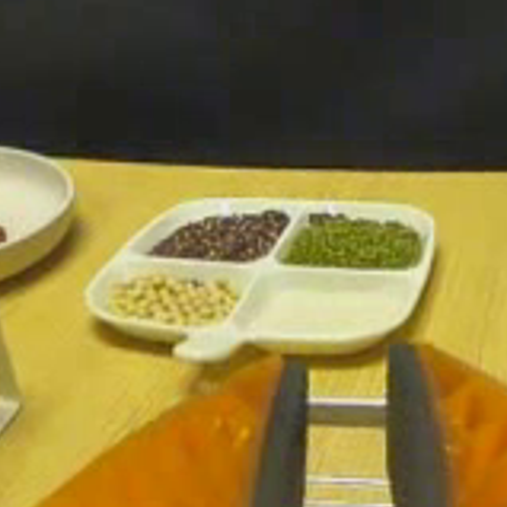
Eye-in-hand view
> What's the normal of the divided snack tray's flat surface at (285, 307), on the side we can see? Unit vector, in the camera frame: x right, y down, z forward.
[-0.10, -0.90, -0.43]
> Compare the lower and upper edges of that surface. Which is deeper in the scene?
upper
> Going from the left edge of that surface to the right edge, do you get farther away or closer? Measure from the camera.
closer
